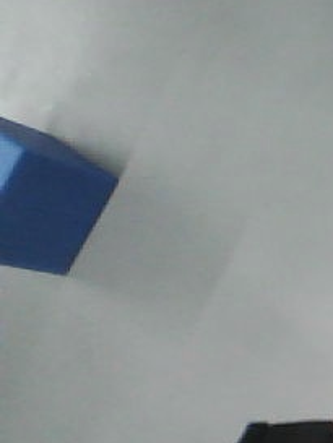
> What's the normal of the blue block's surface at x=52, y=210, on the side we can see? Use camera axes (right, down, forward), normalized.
x=0.66, y=0.45, z=-0.61
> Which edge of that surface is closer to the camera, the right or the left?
Left
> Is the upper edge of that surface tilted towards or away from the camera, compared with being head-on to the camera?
Towards
